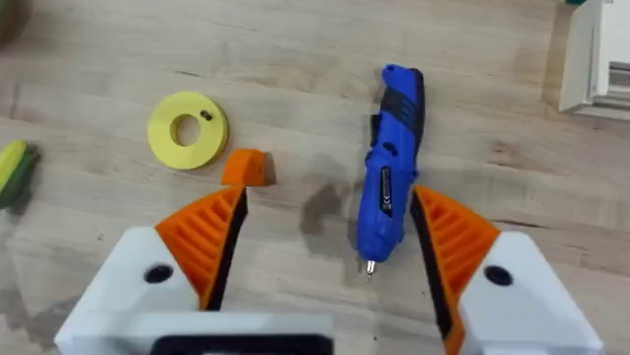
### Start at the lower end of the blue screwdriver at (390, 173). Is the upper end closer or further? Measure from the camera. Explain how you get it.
Ends: upper (410, 66); lower (370, 277)
Axis, lower to upper (right, down, forward): (0.21, -0.97, 0.08)
Result: Further.

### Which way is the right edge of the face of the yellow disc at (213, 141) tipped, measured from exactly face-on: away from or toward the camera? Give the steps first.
Normal (right, down, forward): (-0.11, -0.05, -0.99)
Result: Toward the camera.

